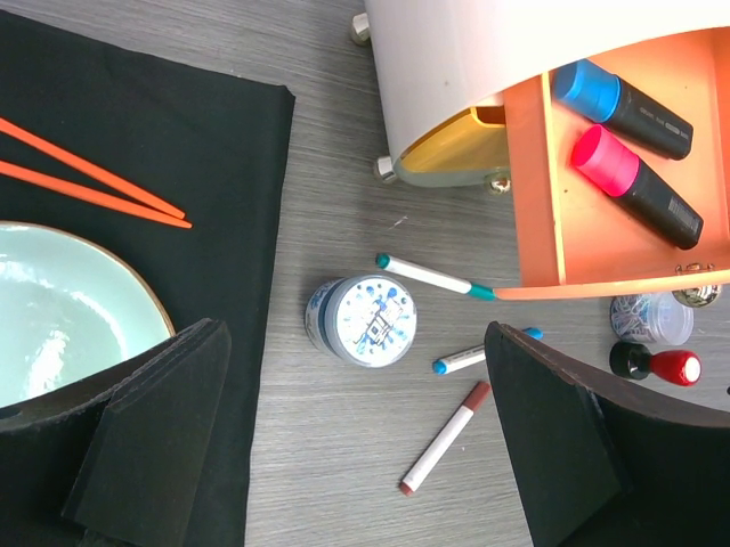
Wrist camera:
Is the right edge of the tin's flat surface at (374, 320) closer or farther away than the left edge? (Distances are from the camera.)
Farther away.
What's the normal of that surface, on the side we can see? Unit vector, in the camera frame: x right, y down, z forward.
x=0.39, y=-0.06, z=-0.92
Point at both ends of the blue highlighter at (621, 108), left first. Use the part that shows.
(555, 71) and (693, 148)
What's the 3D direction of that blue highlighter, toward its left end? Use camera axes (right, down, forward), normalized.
x=-0.89, y=-0.20, z=-0.41
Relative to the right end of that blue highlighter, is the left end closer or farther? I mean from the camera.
Closer.
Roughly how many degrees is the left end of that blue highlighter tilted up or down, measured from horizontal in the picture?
29 degrees up.
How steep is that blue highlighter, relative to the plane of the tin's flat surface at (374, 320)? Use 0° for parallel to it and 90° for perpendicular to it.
3 degrees.
